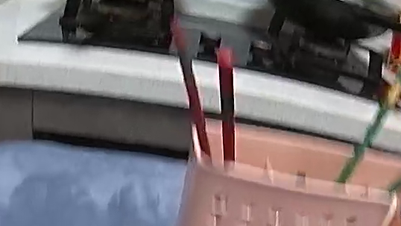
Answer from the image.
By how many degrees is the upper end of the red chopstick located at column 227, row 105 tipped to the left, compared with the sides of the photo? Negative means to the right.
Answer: 2
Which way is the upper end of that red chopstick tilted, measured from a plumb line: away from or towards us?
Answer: towards
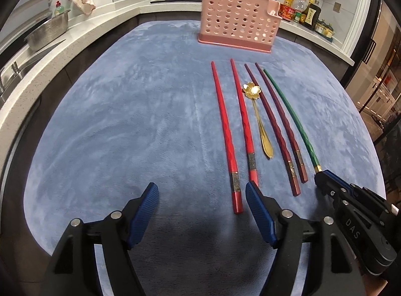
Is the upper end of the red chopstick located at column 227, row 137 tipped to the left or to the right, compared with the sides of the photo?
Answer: left
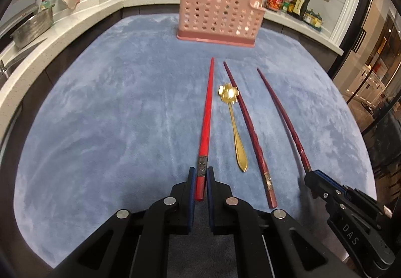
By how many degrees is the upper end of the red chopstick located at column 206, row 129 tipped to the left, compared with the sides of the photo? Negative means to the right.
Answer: -6
